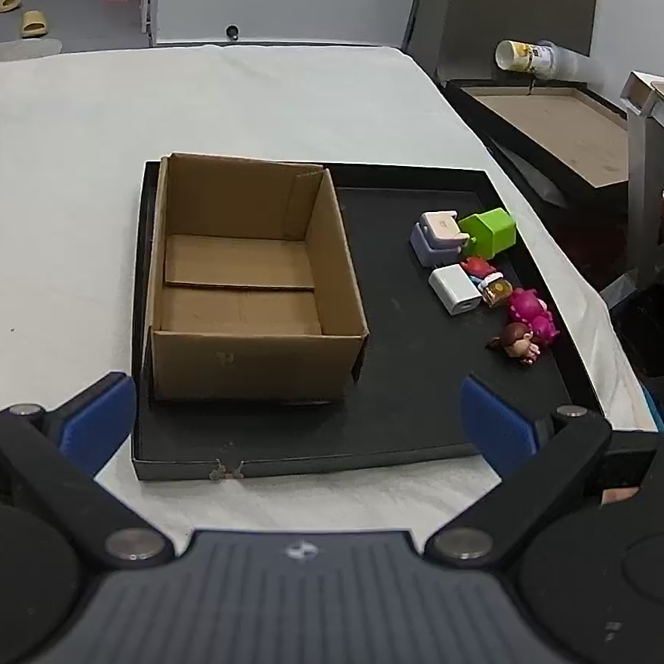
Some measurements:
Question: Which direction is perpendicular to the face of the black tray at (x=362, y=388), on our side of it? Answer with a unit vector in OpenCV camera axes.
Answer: [0.21, -0.58, -0.79]

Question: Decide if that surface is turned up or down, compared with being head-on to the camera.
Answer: Up.

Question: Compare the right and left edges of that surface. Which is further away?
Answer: The right edge.

